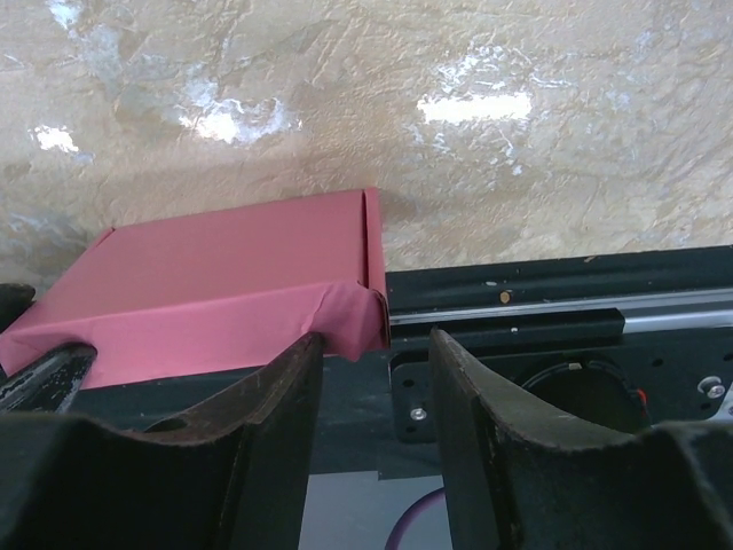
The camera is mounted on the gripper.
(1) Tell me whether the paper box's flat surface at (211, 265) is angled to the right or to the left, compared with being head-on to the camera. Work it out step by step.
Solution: Normal (right, down, forward): (-0.16, -0.84, -0.51)
Result: To the left.
